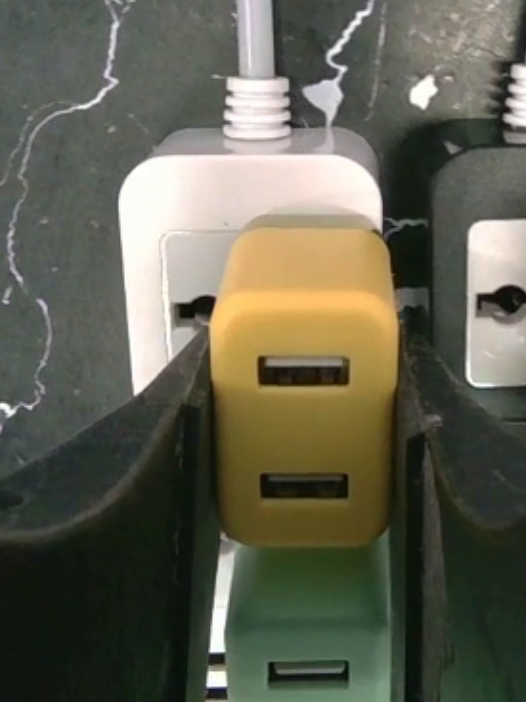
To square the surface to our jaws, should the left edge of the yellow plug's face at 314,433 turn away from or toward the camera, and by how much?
Turn it away from the camera by 2 degrees.
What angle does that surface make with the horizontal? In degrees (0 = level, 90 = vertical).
2 degrees.
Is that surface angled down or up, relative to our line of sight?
Down.
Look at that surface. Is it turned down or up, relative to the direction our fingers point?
Up.
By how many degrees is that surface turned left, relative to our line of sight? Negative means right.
0
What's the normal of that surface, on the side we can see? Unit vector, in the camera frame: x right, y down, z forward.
(-0.06, 0.42, -0.91)
